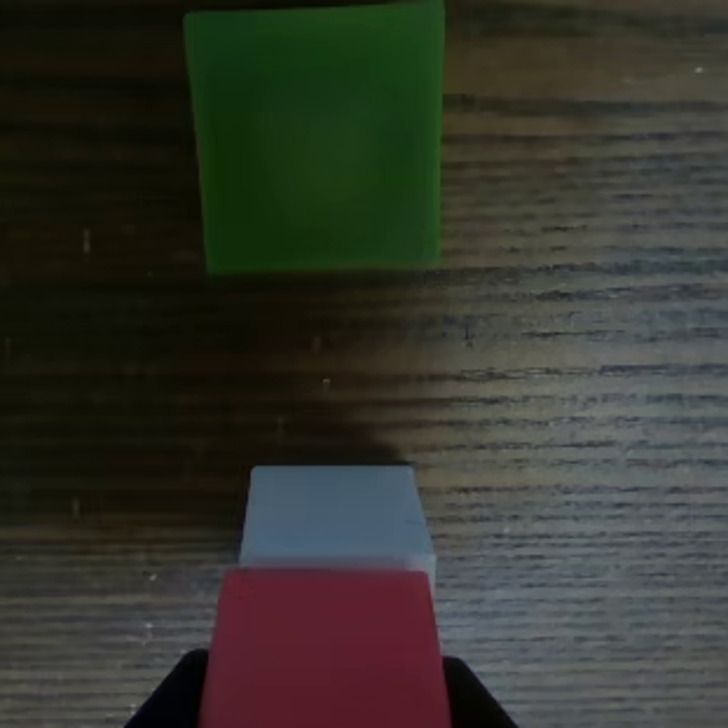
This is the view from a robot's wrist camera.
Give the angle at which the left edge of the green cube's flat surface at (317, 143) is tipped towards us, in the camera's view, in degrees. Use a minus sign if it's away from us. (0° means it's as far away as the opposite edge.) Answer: 0
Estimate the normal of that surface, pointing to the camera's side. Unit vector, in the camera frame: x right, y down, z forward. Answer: x=0.06, y=0.30, z=-0.95
